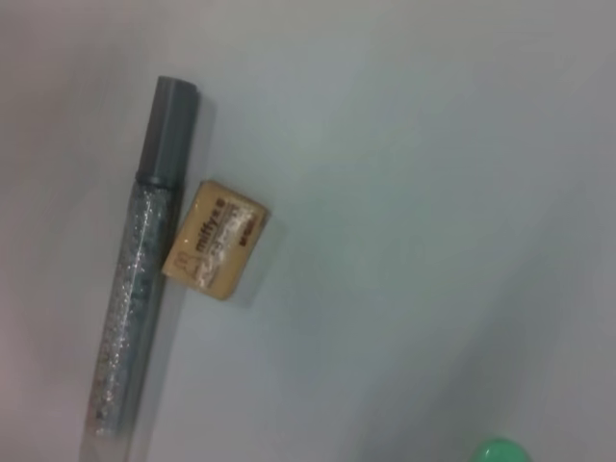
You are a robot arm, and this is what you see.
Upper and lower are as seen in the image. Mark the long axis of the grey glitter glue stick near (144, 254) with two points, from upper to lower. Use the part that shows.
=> (179, 80) and (105, 438)
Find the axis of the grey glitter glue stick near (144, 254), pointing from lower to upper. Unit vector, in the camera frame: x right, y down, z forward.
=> [0.23, -0.97, -0.10]
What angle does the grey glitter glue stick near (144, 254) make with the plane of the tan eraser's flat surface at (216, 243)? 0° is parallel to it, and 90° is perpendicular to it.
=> 1°
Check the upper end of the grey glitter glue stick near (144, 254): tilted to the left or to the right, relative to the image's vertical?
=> right
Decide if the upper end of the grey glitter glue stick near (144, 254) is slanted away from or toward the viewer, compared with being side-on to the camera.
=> toward
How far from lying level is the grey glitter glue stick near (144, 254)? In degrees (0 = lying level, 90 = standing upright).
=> 1°
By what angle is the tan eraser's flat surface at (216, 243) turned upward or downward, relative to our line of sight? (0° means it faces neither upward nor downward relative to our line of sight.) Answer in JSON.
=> {"direction": "down", "degrees": 6}
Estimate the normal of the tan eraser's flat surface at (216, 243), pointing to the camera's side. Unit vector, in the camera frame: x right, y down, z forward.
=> [-0.05, 0.08, -1.00]
